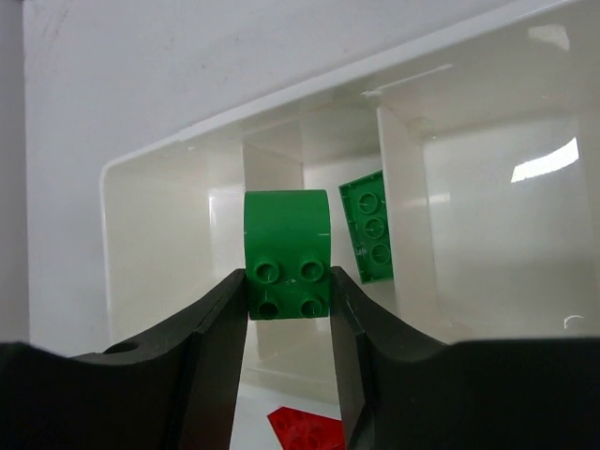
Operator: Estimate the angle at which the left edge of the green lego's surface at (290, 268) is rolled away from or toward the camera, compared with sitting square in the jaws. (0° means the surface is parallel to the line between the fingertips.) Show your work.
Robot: Normal (right, down, forward): [0.05, 0.18, -0.98]
Line between the fingertips: [1.00, -0.01, -0.01]
Result: 3 degrees toward.
